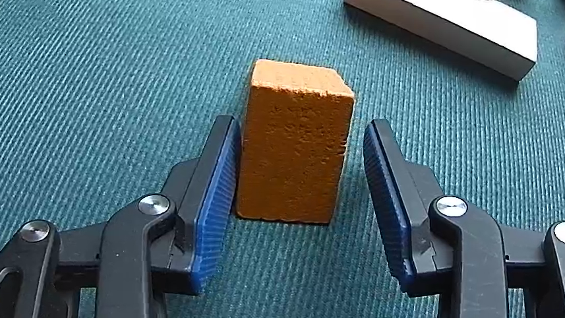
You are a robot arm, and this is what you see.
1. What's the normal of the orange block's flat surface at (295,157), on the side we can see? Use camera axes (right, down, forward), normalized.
(0.02, 0.42, -0.91)
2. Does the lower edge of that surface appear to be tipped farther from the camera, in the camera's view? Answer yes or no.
yes
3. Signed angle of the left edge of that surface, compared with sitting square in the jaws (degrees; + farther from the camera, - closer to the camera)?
-3
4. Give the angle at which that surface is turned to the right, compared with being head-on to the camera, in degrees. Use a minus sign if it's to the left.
3
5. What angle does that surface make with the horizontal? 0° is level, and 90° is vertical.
47°
